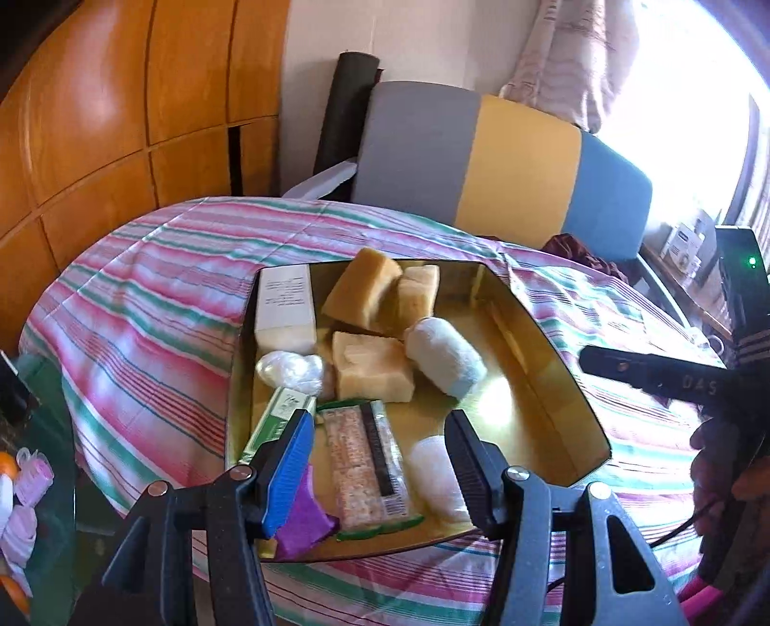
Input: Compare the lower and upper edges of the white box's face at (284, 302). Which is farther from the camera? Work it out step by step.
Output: Normal (right, down, forward): x=0.12, y=-0.75, z=-0.65
Result: upper
